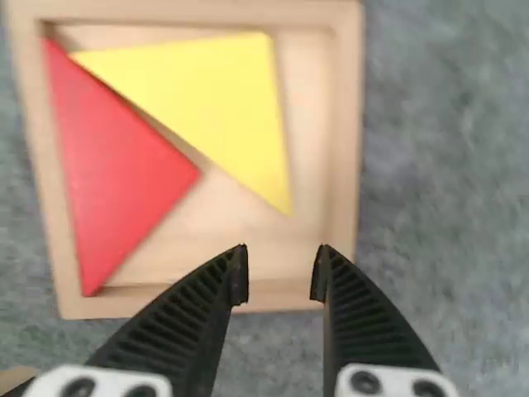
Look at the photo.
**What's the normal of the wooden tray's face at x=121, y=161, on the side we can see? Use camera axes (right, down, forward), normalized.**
[0.11, 0.25, -0.96]

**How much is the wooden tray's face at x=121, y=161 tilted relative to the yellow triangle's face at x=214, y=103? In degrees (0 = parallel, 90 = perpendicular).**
1°

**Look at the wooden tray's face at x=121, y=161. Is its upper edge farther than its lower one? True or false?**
false

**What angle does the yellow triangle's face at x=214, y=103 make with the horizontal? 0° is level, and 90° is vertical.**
1°

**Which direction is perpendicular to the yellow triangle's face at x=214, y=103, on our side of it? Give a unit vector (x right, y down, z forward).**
[0.09, 0.26, -0.96]

